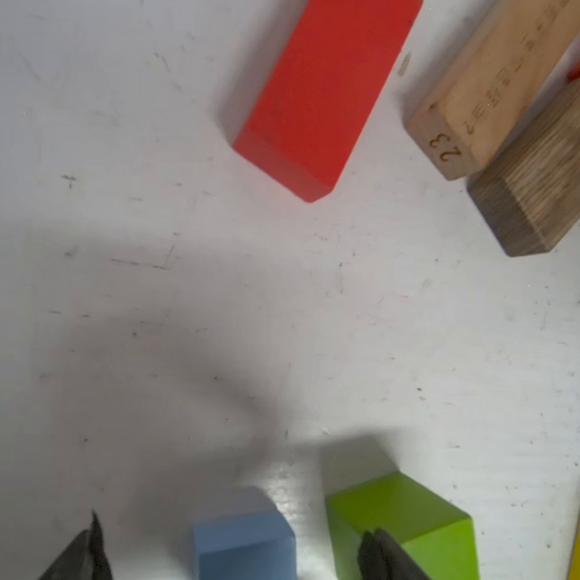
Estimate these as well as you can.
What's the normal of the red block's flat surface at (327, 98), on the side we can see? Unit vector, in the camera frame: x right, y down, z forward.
x=0.39, y=-0.04, z=-0.92
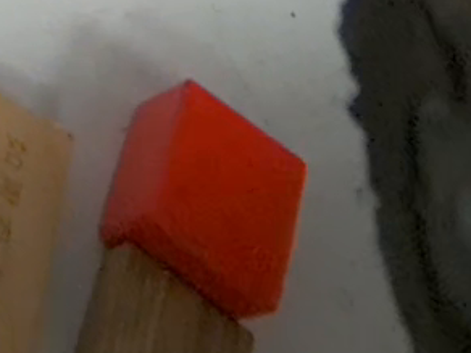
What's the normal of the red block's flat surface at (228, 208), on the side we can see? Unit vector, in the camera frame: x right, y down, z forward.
x=0.47, y=-0.20, z=-0.86
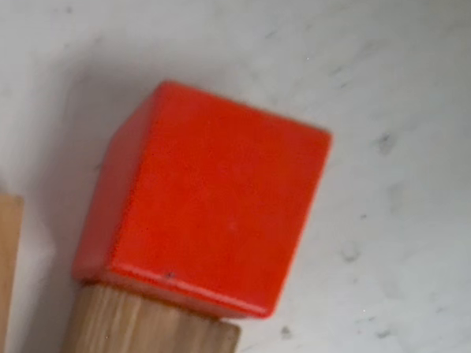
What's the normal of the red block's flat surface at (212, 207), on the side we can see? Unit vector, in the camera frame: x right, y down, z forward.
x=0.43, y=-0.20, z=-0.88
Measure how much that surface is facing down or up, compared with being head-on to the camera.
up by 10°
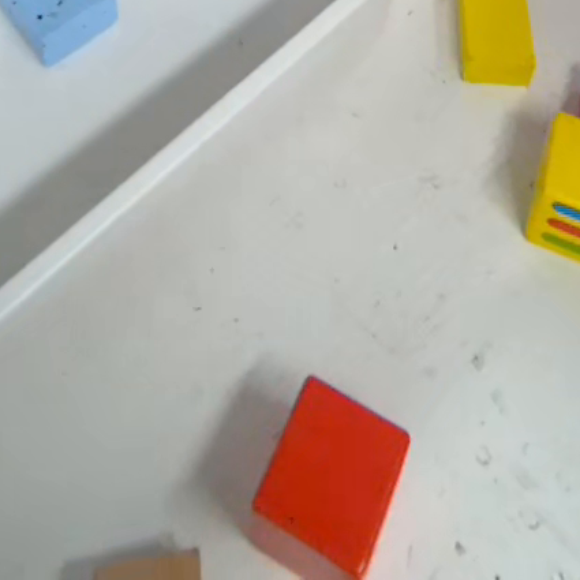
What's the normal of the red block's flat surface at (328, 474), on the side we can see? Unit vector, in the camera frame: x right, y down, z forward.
x=0.02, y=-0.38, z=-0.93
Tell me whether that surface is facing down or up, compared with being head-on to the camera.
up
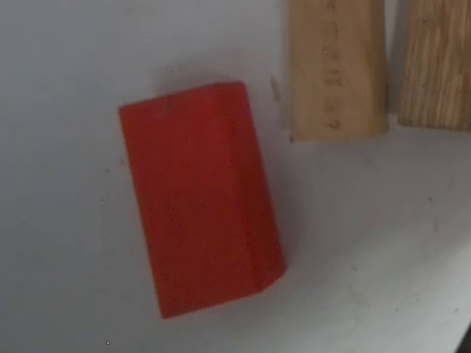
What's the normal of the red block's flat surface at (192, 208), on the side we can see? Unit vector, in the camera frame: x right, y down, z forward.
x=-0.53, y=0.16, z=-0.84
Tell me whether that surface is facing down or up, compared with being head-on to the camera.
down
